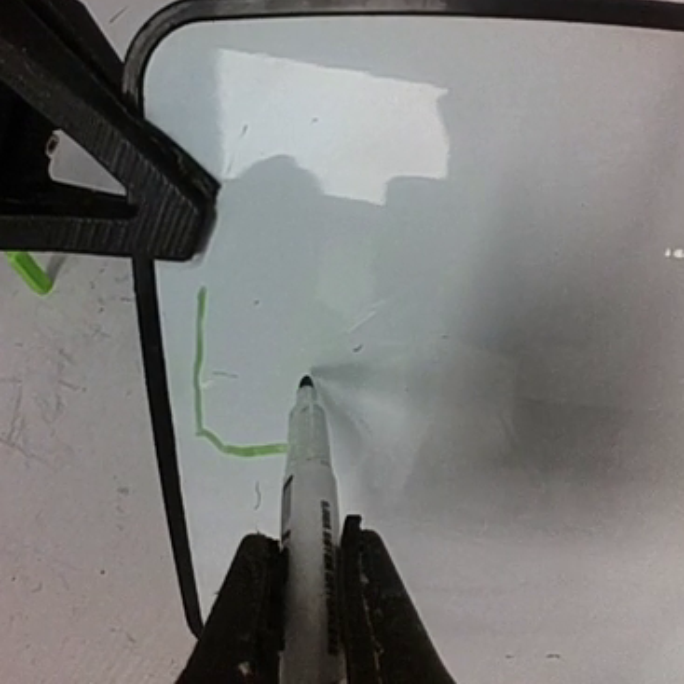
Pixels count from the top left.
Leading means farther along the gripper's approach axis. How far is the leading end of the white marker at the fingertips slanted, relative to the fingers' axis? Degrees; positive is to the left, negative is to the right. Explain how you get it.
Ends: upper (x=308, y=377); lower (x=311, y=683)
Axis, lower to upper (right, down, forward): (-0.05, -0.36, 0.93)
Fingers: (-0.05, -0.58, 0.81)
Result: 0
